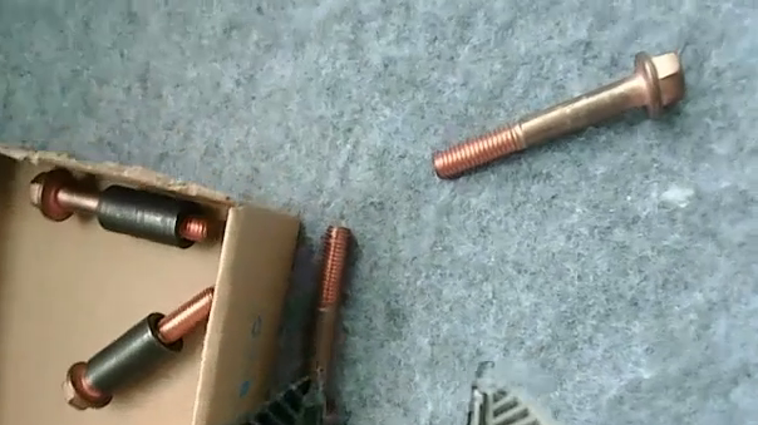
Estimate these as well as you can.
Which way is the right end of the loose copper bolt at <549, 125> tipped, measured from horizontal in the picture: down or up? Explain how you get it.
Ends: right <684, 74>; left <434, 169>
Result: up

